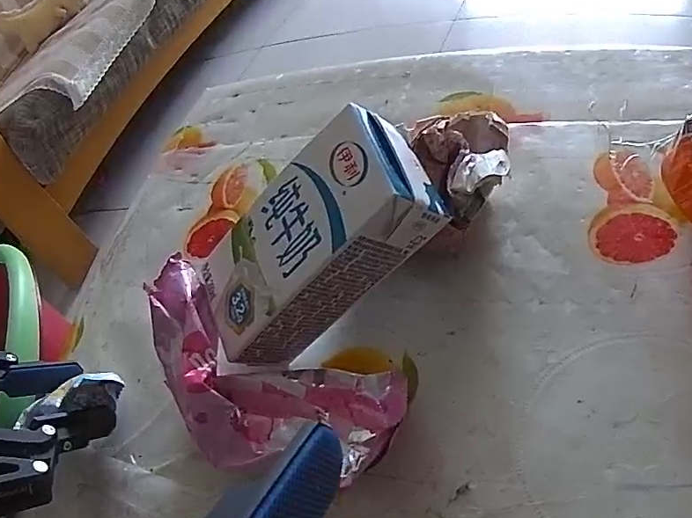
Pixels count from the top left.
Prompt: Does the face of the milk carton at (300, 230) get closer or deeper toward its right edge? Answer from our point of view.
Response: Closer

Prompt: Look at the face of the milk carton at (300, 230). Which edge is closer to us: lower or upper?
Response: The lower edge

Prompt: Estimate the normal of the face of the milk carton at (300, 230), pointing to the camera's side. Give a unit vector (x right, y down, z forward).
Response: [-0.66, -0.16, -0.73]

